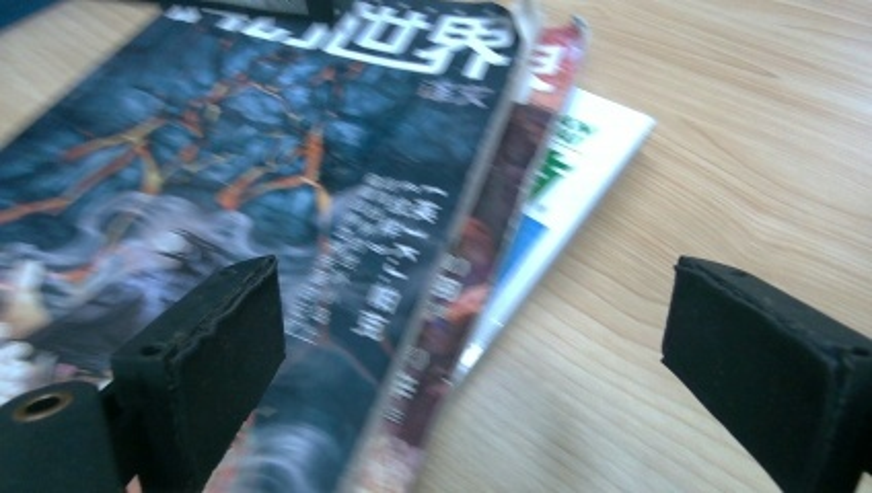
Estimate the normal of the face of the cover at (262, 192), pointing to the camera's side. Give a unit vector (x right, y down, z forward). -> x=-0.04, y=-0.51, z=-0.86
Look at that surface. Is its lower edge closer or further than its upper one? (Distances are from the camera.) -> closer
